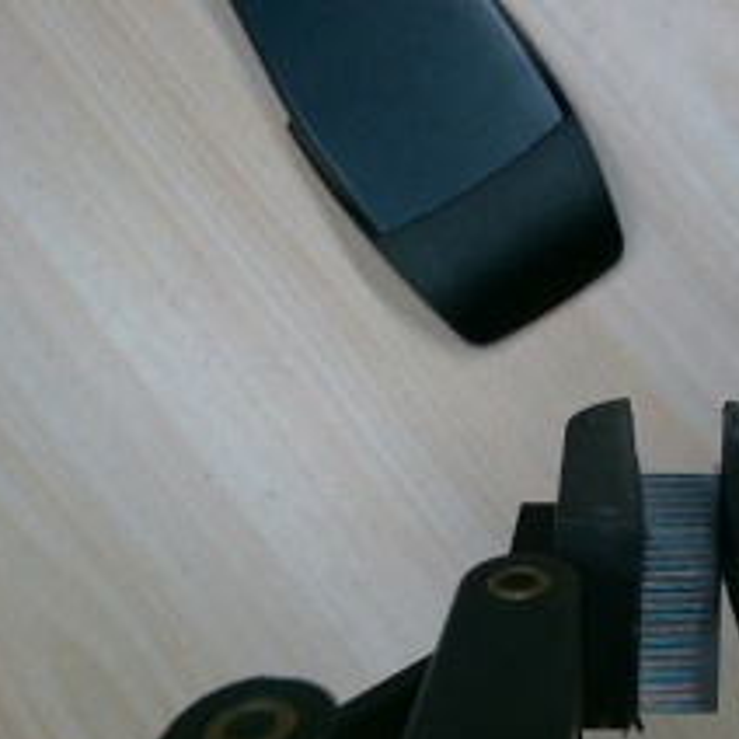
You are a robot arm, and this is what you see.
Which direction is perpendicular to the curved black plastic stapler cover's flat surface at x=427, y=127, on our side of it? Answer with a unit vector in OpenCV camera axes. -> [-0.32, -0.15, -0.93]
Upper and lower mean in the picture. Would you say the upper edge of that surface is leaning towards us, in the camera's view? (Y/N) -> N
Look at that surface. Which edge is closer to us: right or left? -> right
